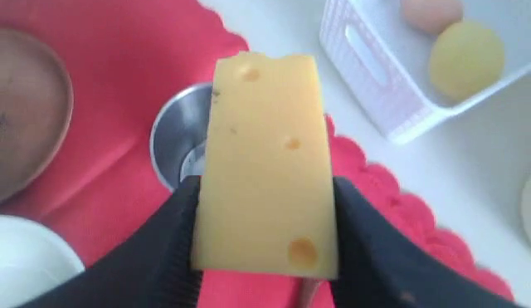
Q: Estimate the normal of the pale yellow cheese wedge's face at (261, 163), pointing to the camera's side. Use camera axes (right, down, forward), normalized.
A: (-0.03, -0.51, -0.86)
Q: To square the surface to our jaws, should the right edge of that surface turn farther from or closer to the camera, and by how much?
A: turn it 3° farther from the camera
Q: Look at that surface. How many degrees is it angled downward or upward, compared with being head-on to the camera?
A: 29° up
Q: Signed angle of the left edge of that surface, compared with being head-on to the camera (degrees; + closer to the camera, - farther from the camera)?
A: -2
